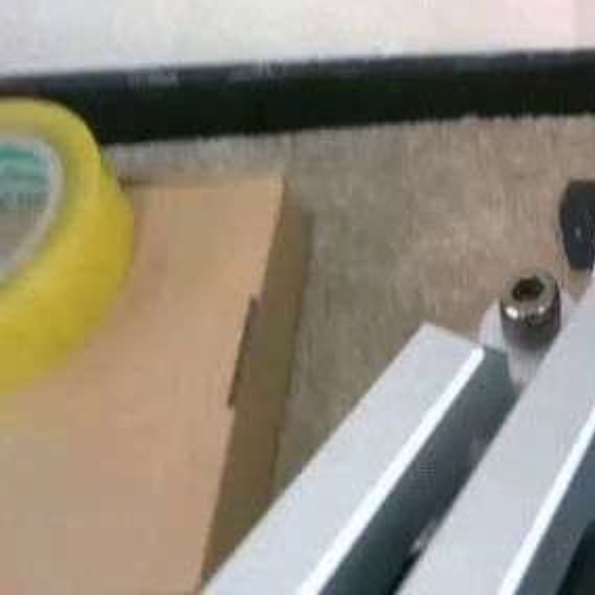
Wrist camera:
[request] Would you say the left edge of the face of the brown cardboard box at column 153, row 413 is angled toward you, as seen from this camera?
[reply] No.
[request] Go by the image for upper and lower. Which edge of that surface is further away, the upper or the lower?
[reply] The upper edge.
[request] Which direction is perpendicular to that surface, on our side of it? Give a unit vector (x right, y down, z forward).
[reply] x=-0.23, y=-0.52, z=-0.82
